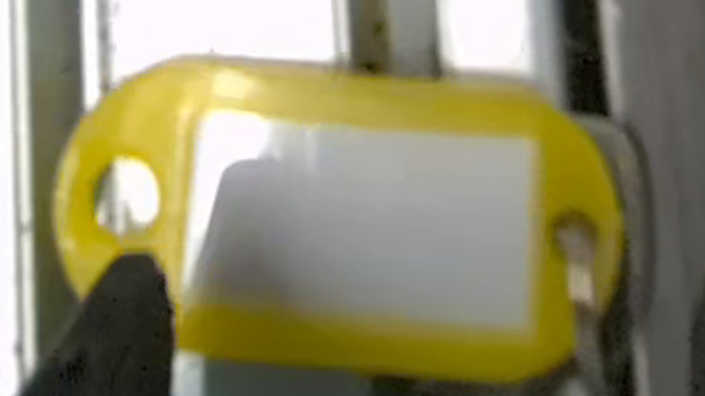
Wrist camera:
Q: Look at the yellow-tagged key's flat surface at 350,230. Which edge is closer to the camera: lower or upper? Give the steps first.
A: Normal (right, down, forward): x=-0.11, y=0.24, z=-0.97
Result: Upper.
